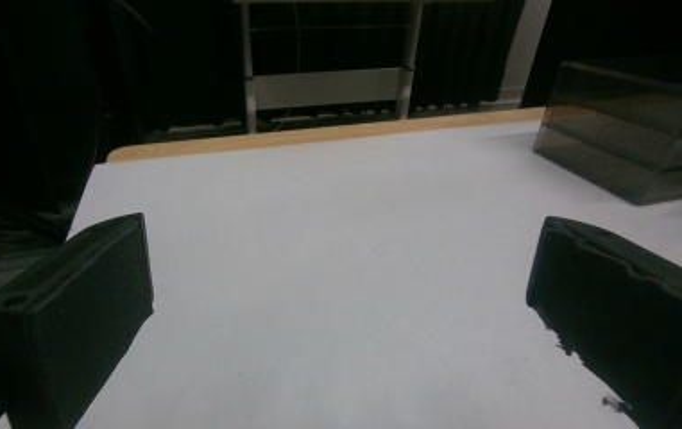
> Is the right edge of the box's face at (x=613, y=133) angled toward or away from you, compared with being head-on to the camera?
Toward
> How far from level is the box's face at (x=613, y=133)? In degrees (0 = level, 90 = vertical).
89°
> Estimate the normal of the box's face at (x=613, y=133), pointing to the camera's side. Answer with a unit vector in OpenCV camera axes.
[-0.93, 0.14, -0.35]
